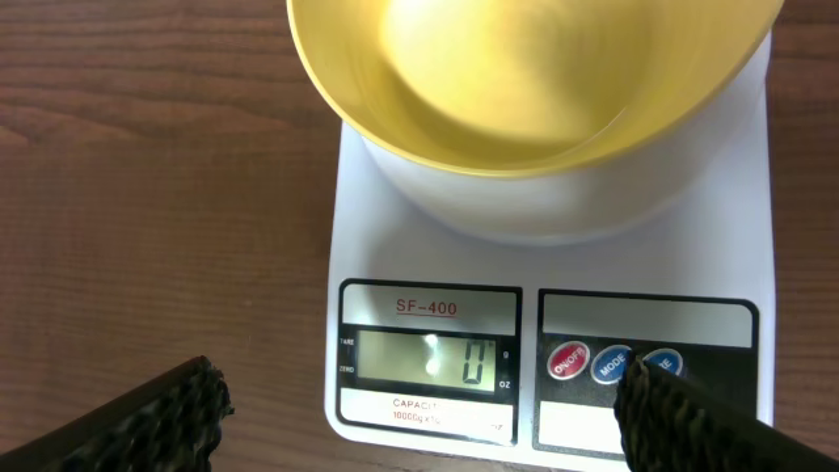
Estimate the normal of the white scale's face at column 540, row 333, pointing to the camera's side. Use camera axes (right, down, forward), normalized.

(-0.21, -0.04, -0.98)

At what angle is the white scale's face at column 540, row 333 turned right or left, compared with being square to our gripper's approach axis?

Left by 13°

